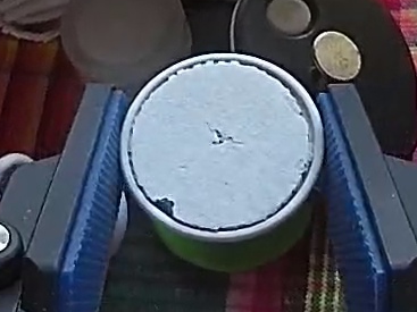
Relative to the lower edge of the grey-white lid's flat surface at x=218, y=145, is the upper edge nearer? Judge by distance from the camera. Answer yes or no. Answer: No
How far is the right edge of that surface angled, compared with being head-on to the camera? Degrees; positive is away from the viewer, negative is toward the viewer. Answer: -7
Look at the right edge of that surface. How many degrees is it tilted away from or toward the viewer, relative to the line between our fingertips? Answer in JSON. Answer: {"direction": "toward", "degrees": 7}
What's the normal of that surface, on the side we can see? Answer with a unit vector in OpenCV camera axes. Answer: x=-0.12, y=-0.33, z=-0.94
